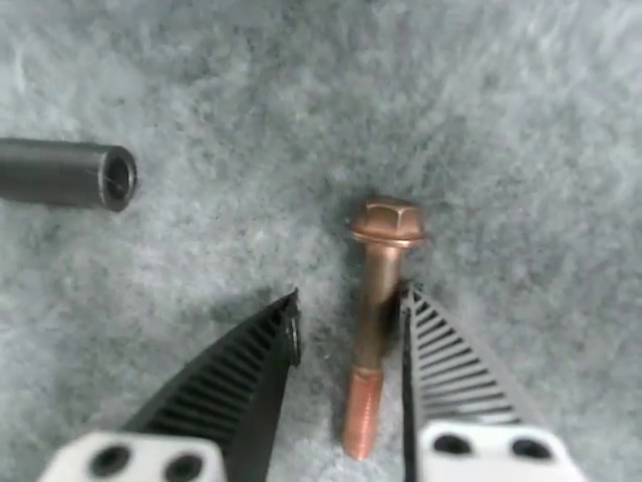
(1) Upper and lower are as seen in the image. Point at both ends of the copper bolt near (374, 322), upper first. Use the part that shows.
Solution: (391, 198) and (356, 458)
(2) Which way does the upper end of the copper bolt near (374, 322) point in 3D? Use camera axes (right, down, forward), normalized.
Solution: x=0.09, y=-0.96, z=-0.26
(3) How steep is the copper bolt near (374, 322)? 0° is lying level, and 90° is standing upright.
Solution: 4°.
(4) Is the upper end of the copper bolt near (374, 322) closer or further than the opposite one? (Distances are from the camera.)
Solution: Closer.
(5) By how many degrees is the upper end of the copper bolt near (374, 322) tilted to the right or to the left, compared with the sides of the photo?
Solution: Right by 8°.
